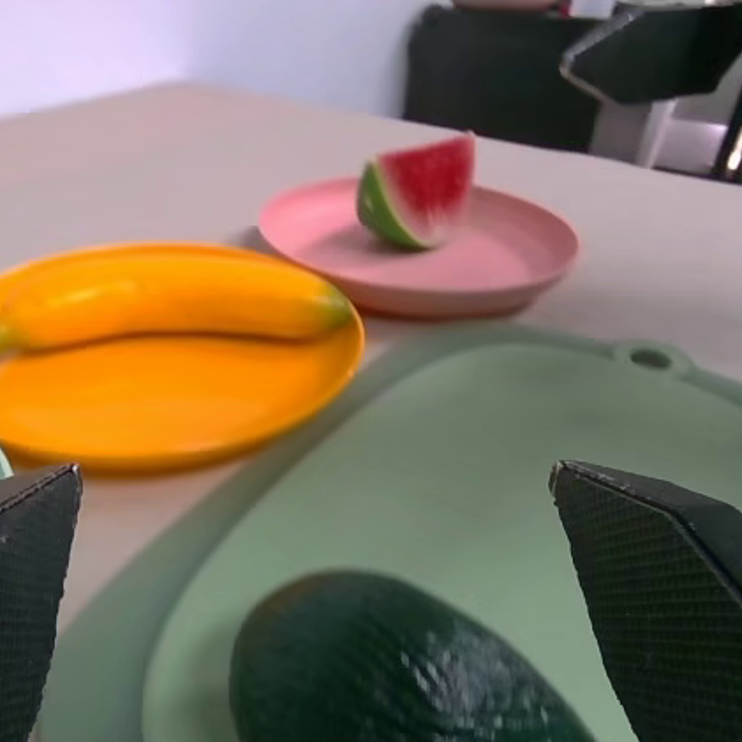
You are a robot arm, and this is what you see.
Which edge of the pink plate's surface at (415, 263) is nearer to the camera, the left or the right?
left
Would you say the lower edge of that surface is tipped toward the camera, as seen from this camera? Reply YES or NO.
YES
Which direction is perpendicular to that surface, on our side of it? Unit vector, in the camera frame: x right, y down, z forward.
x=0.12, y=-0.84, z=-0.53
